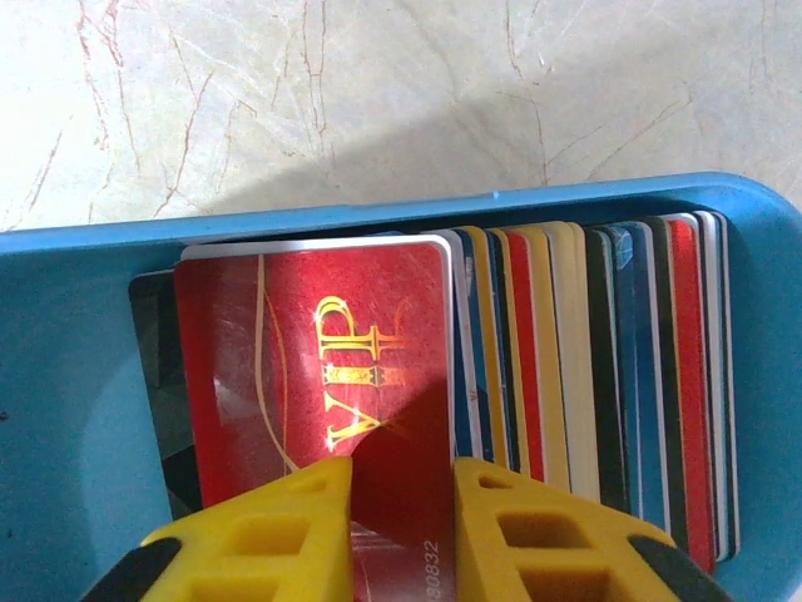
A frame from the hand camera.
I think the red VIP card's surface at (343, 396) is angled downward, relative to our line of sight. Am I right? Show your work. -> Normal (right, down, forward): [-0.16, 0.12, -0.98]
Result: Yep
